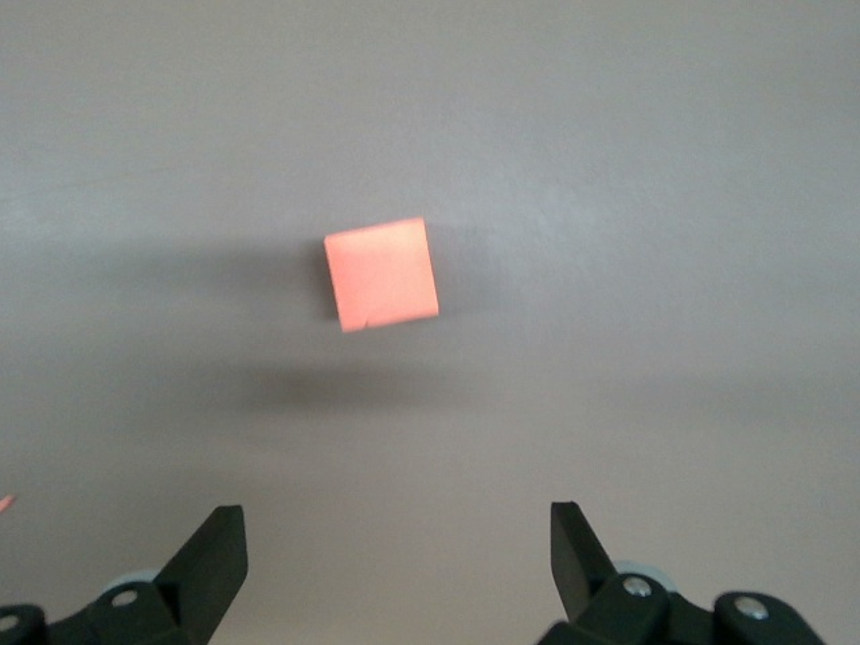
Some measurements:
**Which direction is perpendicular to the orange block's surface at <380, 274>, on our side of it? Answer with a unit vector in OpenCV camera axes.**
(0.02, 0.11, -0.99)

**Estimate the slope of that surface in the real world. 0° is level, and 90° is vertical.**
1 degree

